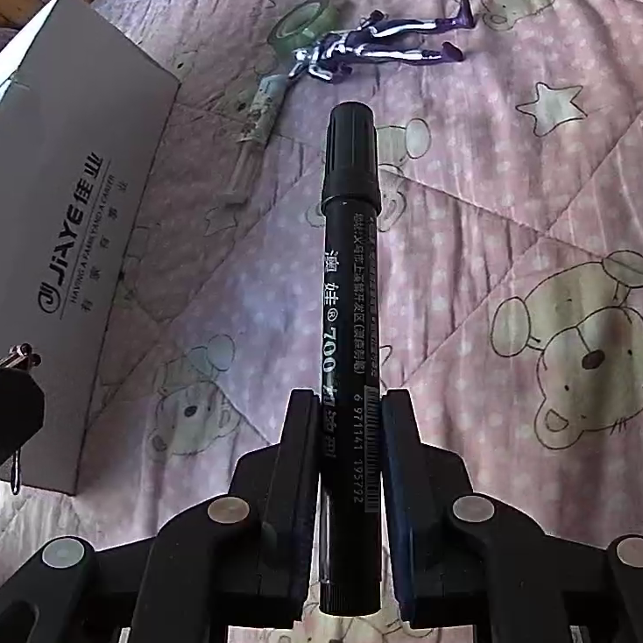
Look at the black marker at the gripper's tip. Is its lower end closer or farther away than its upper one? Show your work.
Ends: lower (350, 615); upper (348, 102)
Axis, upper to lower (right, down, forward): (-0.01, 0.95, -0.31)
Result: closer
